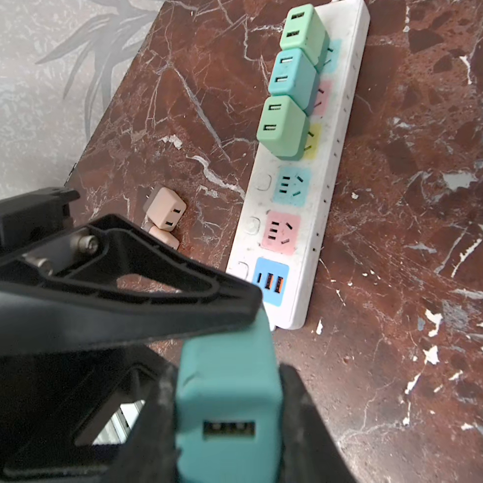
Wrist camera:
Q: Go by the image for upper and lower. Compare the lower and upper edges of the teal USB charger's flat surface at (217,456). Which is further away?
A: lower
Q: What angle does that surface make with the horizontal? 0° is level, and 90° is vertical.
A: 41 deg
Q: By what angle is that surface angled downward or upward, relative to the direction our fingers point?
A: up by 27 deg
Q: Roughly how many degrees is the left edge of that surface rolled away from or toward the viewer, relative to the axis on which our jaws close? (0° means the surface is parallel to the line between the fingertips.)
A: 0 deg
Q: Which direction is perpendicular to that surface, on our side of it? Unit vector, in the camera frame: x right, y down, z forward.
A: (0.06, 0.14, -0.99)
